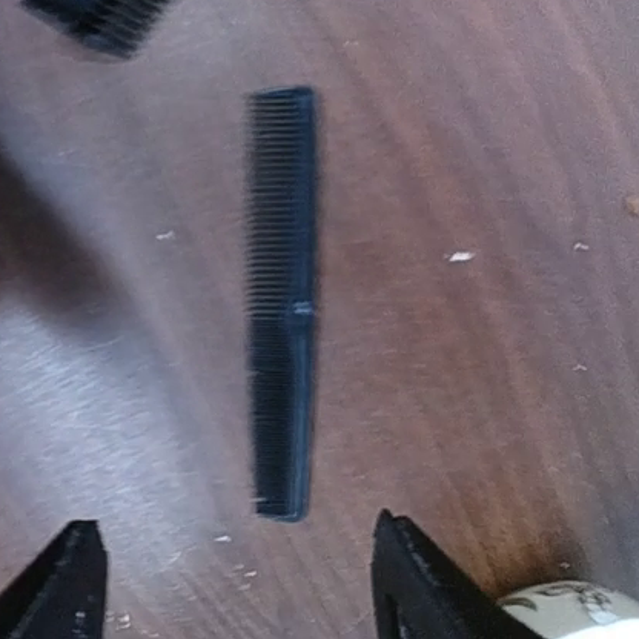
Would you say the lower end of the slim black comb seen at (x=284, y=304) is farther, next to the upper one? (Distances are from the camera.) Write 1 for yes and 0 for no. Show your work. Ends: lower (x=278, y=521); upper (x=282, y=86)
Axis, upper to lower (right, down, forward): [-0.02, 0.99, 0.16]
Result: 1
